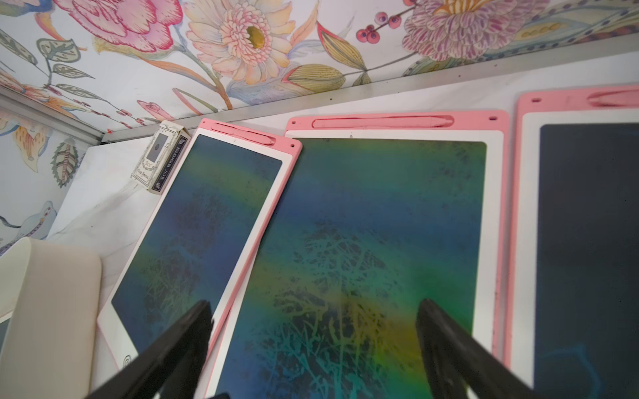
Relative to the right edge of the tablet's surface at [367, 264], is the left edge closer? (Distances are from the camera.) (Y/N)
N
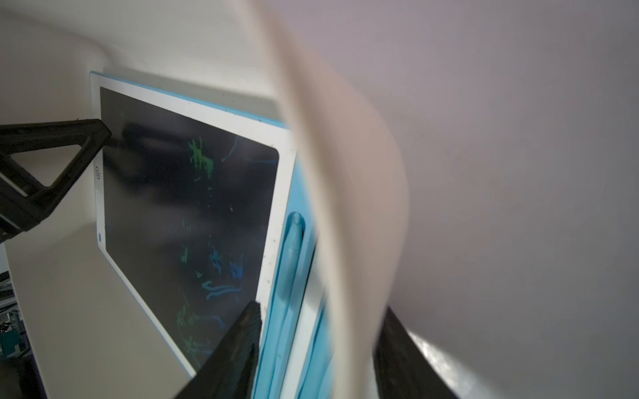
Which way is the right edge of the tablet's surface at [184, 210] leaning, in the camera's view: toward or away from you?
toward
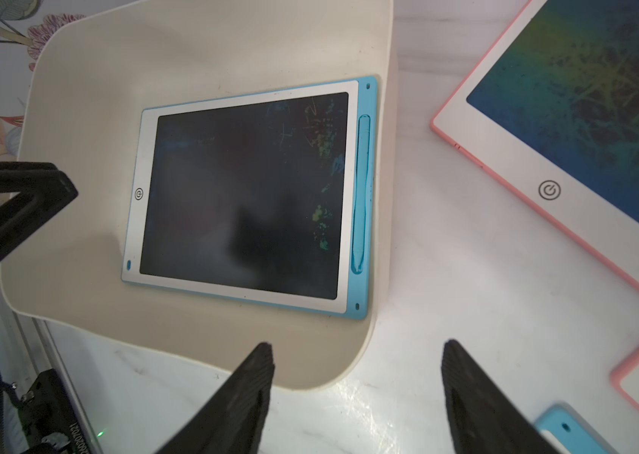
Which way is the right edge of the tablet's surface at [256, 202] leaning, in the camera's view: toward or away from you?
toward
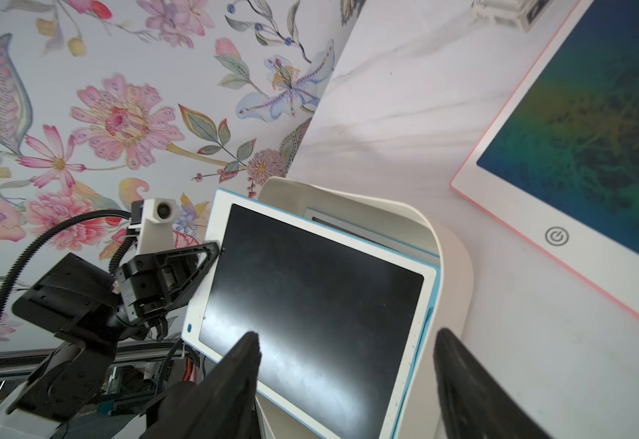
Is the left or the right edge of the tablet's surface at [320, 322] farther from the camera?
left
